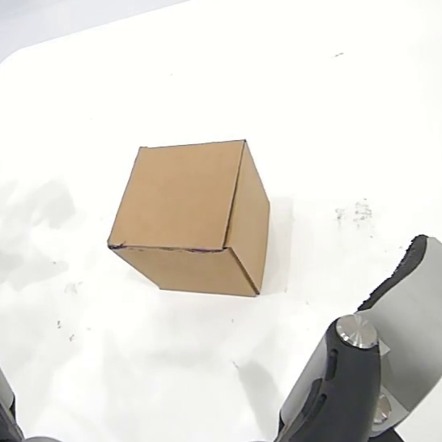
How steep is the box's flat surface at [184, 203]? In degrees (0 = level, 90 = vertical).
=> 3°.
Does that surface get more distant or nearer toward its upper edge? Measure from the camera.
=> More distant.
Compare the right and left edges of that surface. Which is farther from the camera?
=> Left.
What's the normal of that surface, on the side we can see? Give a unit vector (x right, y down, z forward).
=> [-0.30, -0.43, -0.85]
